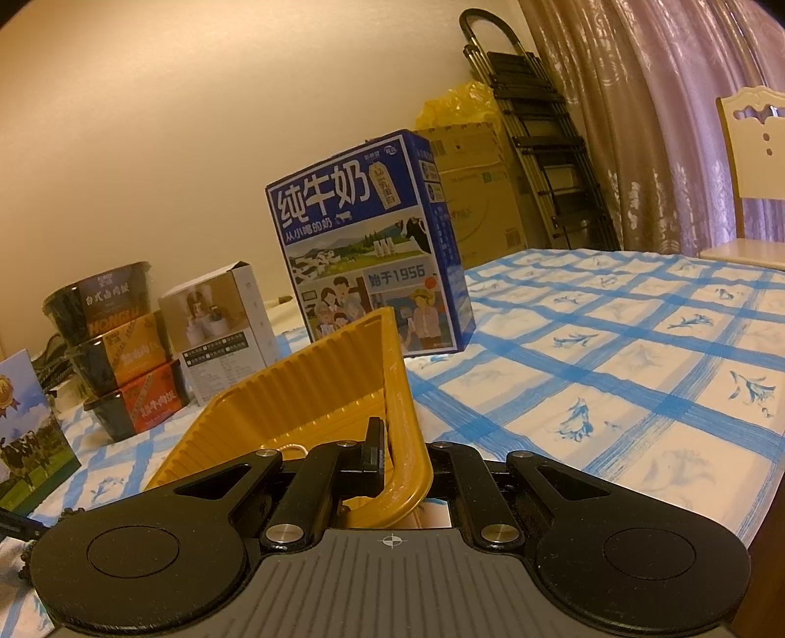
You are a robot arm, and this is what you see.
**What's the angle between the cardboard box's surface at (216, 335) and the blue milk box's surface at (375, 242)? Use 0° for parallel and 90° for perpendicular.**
31°

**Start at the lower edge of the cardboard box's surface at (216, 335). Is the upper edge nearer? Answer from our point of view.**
yes

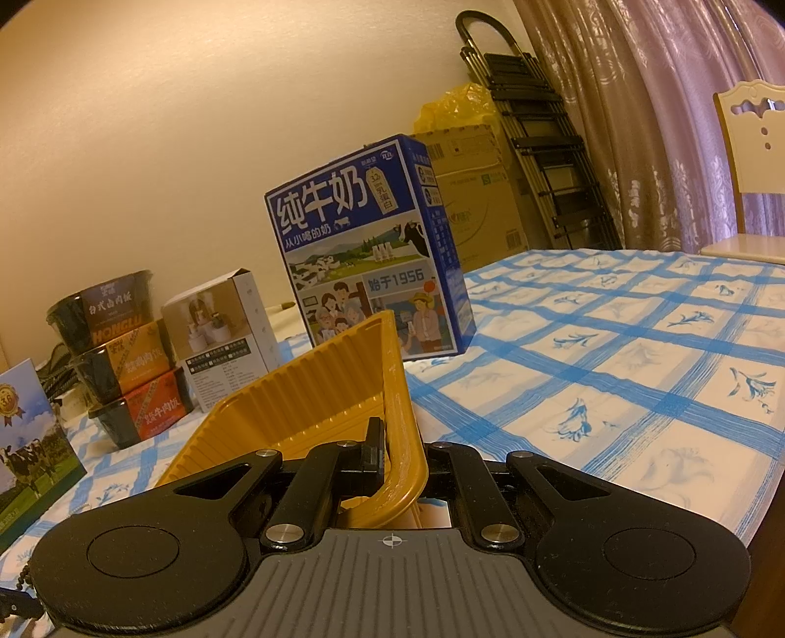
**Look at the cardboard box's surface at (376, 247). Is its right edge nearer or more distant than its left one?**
nearer

